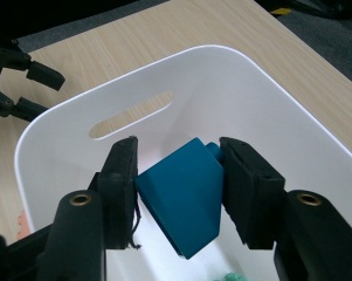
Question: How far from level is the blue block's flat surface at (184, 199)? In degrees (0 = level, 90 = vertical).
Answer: 20 deg.

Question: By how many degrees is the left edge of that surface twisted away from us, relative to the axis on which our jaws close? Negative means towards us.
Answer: -7

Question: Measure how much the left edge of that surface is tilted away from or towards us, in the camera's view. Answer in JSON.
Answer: {"direction": "towards", "degrees": 13}

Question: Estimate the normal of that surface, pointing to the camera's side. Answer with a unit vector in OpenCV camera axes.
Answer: (0.20, -0.15, -0.97)

